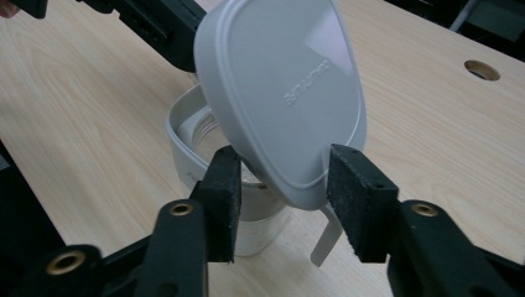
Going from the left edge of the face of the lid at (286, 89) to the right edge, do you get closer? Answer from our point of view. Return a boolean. false
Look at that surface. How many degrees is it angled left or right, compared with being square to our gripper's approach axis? right by 41 degrees
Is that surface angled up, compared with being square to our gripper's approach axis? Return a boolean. true
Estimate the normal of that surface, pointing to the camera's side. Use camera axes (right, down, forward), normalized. (0.63, -0.05, -0.78)
